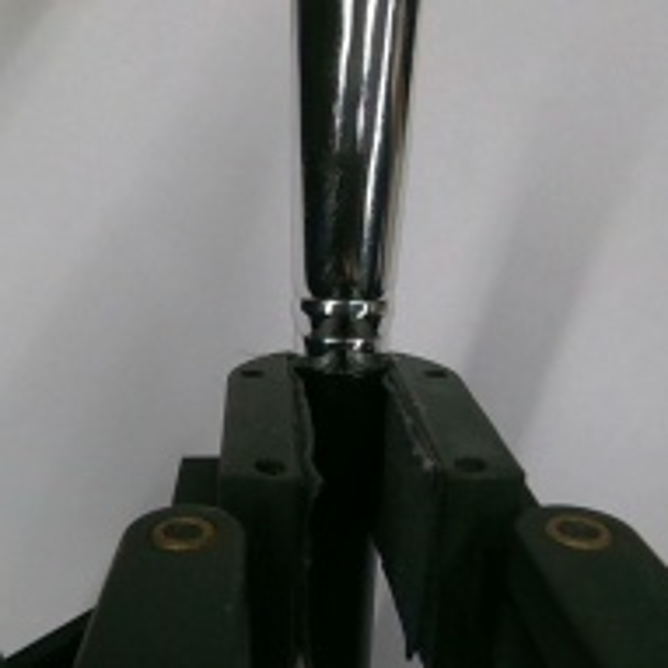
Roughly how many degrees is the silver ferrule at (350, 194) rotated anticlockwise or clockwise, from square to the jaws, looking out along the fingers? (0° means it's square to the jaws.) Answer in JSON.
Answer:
{"direction": "clockwise", "degrees": 2}
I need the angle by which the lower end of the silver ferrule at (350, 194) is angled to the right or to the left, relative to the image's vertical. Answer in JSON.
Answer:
{"direction": "left", "degrees": 4}
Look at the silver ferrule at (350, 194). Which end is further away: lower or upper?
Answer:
The lower end.
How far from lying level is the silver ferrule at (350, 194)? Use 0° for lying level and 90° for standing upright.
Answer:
49 degrees.
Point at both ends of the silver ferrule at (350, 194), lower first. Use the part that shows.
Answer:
(339, 366) and (363, 0)
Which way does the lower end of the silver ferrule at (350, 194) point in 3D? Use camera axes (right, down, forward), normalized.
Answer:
(-0.05, 0.92, 0.38)
